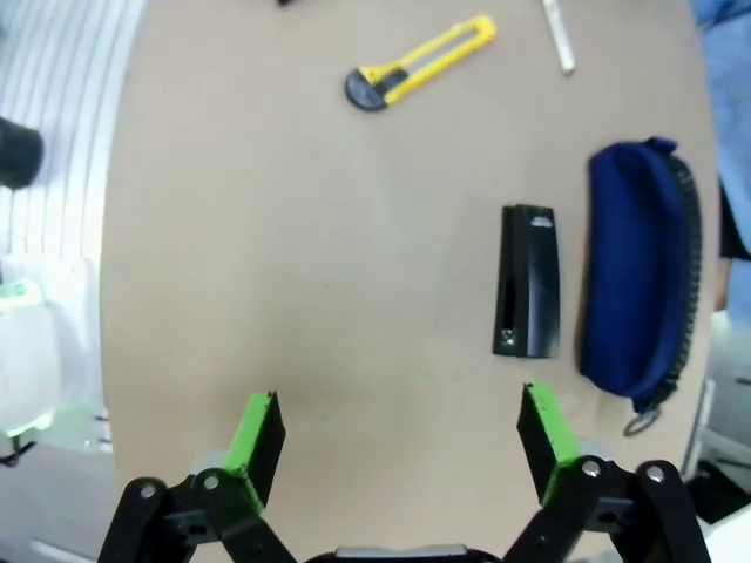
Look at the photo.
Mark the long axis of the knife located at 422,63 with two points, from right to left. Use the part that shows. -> 495,24 and 352,105
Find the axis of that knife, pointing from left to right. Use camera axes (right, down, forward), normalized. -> x=0.78, y=-0.62, z=0.14
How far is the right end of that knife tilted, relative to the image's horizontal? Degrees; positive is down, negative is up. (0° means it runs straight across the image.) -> -30
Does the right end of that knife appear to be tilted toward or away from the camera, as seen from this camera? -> Away from the camera.
